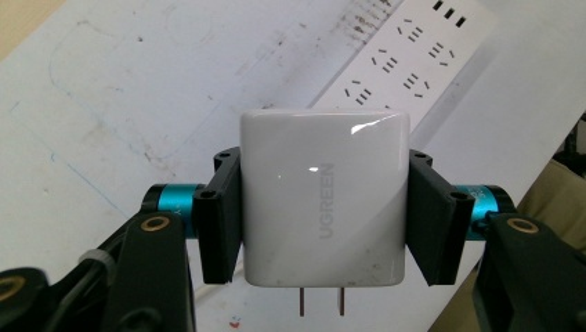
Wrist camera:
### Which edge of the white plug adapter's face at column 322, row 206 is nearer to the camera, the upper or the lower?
The upper edge.

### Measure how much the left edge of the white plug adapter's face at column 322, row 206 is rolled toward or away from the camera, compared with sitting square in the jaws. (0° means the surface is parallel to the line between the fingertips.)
0 degrees.

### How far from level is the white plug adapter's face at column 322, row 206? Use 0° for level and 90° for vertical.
14 degrees.

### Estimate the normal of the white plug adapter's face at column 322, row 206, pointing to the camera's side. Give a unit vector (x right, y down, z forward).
[-0.01, 0.09, -1.00]

